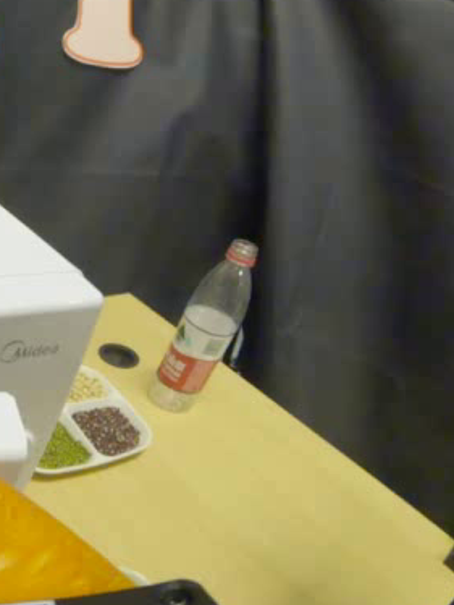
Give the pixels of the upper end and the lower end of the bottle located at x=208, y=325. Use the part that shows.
x=245, y=240 and x=163, y=408
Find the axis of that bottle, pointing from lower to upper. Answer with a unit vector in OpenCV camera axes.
[0.37, -0.90, -0.24]
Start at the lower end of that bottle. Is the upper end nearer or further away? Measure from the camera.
Nearer
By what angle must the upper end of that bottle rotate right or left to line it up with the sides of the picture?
Turn it left by 26°
